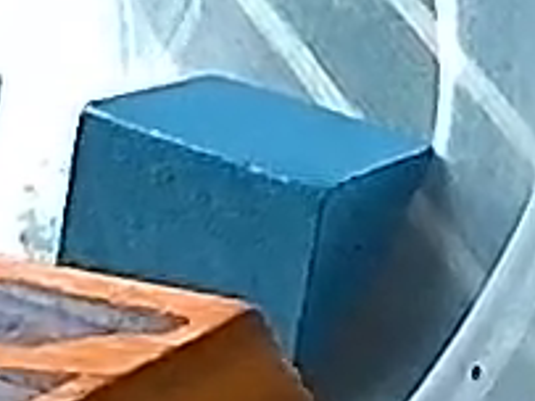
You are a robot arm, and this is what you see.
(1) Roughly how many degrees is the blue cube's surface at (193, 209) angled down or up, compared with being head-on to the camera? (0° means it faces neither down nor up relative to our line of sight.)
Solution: 4° down
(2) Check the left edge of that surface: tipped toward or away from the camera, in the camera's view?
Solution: away from the camera
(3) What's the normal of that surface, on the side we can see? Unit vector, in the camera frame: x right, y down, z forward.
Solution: [-0.38, 0.06, -0.92]
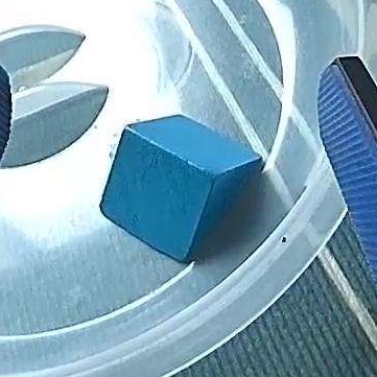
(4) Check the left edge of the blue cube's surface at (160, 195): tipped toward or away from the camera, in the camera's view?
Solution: away from the camera
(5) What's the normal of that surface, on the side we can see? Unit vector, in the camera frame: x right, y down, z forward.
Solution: [-0.49, 0.25, -0.83]
